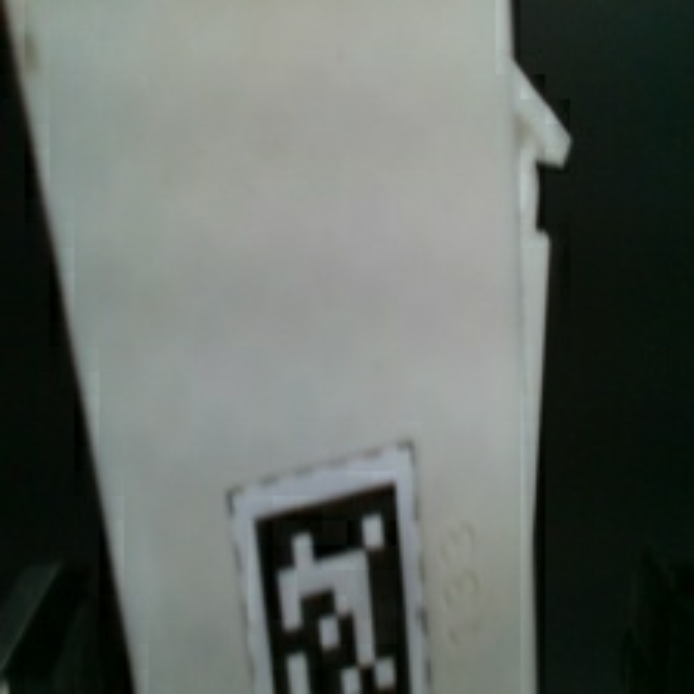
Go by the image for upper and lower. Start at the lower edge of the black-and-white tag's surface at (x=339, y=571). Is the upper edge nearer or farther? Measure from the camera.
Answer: Nearer
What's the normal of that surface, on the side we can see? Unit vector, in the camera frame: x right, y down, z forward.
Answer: x=0.06, y=0.26, z=-0.96
